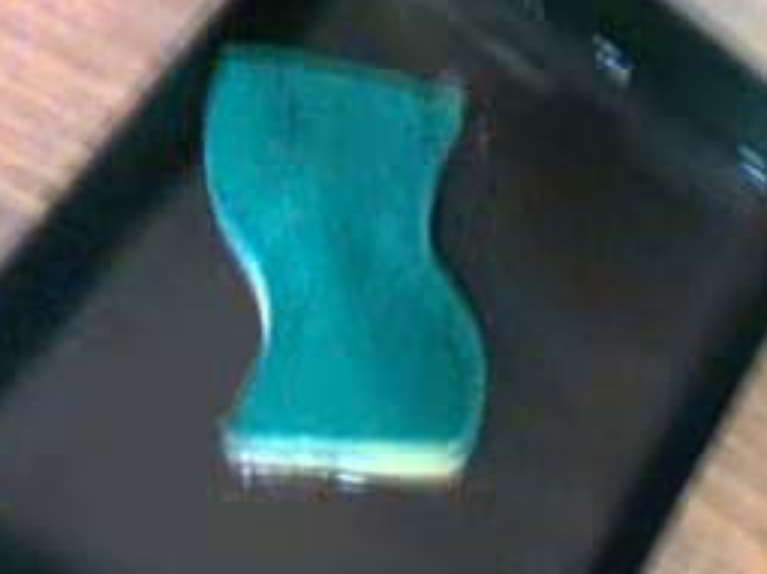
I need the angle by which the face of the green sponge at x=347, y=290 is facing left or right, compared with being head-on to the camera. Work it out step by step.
Normal (right, down, forward): [0.06, -0.30, -0.95]
Result: 2 deg right

